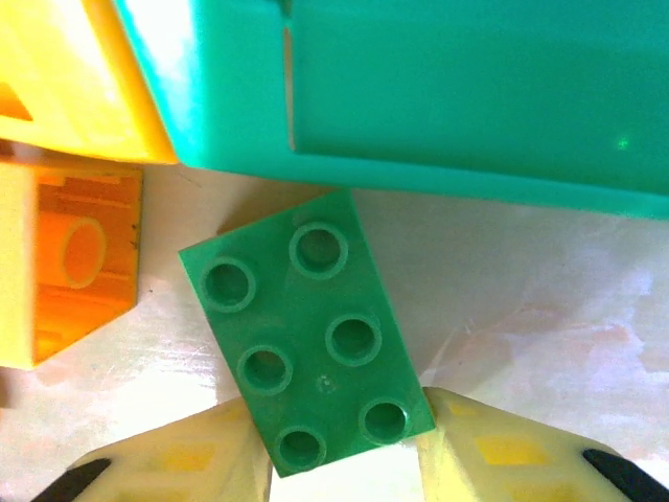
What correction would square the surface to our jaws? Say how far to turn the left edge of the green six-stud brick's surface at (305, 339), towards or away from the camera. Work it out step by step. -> Normal (right, down, forward): (0.00, 0.12, -0.99)
Line between the fingertips: (1.00, -0.03, -0.02)
Result: turn it away from the camera by 1 degree
